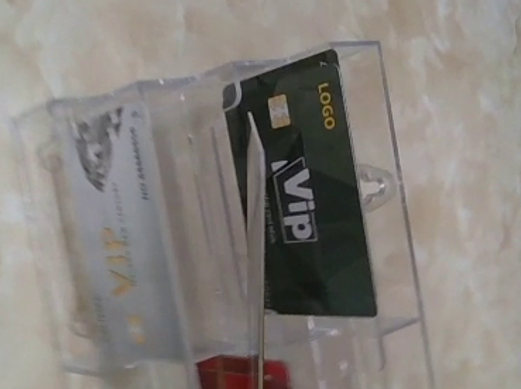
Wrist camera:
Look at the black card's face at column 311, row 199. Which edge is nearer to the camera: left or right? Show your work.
Normal (right, down, forward): x=-0.62, y=0.11, z=-0.78
Result: the right edge
